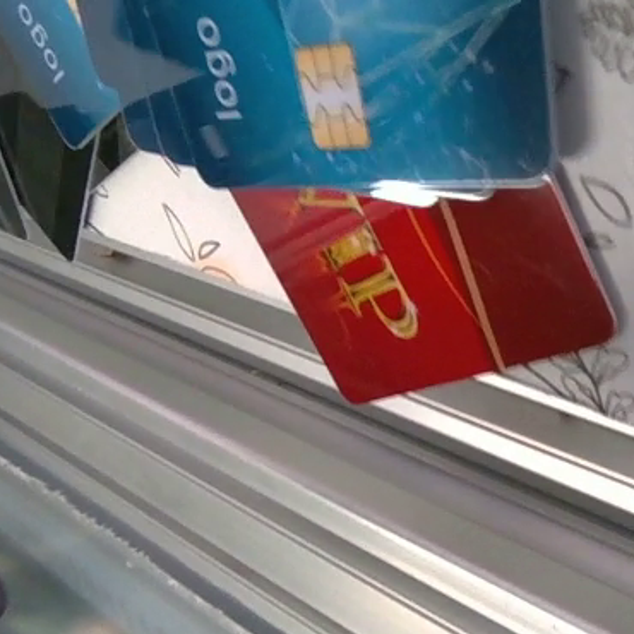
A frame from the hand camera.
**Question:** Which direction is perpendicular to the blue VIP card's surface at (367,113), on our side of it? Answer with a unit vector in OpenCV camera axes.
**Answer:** x=-0.64, y=0.39, z=-0.66

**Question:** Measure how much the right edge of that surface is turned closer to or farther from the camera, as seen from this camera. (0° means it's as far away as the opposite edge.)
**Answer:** 37° closer

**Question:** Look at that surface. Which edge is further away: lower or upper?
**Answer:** lower

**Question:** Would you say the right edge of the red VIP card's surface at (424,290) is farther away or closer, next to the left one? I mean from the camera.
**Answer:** closer

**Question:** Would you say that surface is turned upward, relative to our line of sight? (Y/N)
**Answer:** N

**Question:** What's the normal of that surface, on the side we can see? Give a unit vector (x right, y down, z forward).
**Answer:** x=-0.70, y=0.40, z=-0.60

